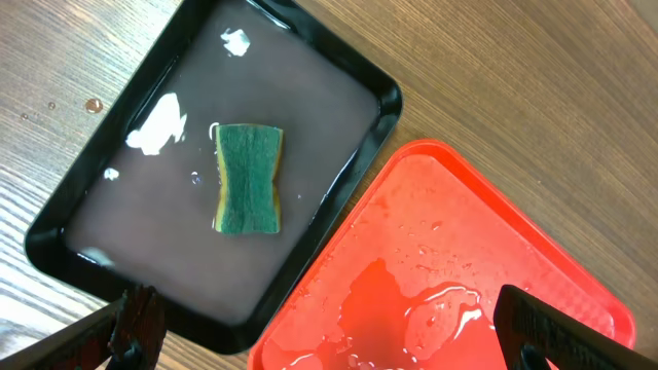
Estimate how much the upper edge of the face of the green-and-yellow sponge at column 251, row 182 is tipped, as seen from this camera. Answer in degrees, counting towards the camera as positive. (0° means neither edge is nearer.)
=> 7
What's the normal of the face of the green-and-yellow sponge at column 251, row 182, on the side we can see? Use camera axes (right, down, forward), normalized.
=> (0.21, 0.13, -0.97)
